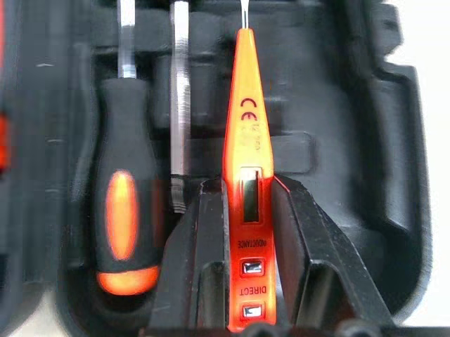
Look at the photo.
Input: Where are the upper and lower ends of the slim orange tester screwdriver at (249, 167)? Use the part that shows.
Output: (242, 1) and (255, 332)
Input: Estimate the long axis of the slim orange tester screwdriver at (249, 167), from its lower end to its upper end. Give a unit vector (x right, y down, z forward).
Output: x=-0.02, y=-0.99, z=0.14
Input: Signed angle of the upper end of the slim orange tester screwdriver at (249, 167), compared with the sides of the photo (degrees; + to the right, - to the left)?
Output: -2
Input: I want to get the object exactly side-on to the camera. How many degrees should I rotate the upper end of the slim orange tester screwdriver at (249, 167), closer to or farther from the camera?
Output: turn it 11 degrees closer to the camera
